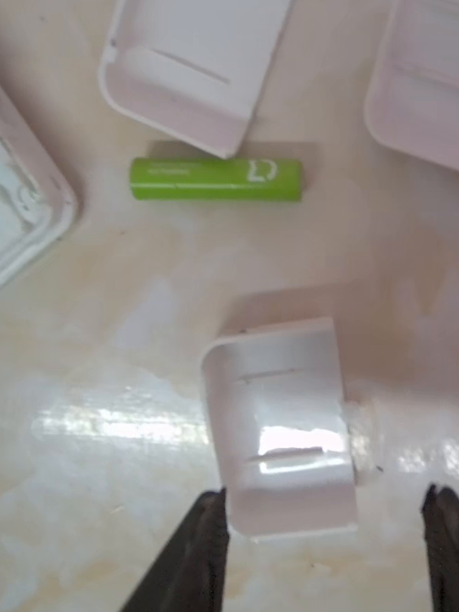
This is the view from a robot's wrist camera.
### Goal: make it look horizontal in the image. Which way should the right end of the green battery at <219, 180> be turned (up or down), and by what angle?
Turn it 2° up.

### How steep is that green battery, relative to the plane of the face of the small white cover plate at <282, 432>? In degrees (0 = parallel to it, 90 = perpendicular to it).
0°.

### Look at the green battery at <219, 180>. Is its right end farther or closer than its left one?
Closer.

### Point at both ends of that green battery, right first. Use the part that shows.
<303, 183> and <129, 178>

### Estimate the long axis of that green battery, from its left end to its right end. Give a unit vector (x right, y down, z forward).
x=0.98, y=0.05, z=-0.22

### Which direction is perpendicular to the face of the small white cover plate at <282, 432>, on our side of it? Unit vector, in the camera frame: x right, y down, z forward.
x=-0.23, y=0.26, z=-0.94

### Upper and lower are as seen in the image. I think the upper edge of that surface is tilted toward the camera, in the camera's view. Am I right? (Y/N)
Y

